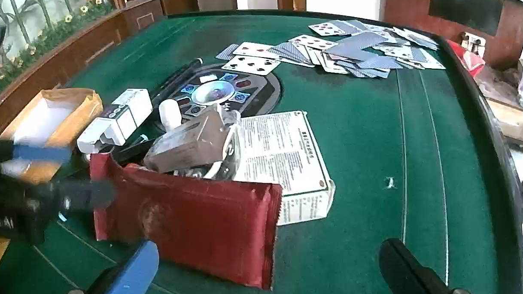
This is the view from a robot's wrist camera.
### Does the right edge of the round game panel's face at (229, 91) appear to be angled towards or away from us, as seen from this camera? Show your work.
Normal (right, down, forward): [-0.08, -0.70, -0.70]
Result: Towards us.

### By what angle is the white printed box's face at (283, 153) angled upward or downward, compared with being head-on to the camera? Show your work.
Normal (right, down, forward): [-0.10, -0.71, -0.70]
Result: 44° upward.

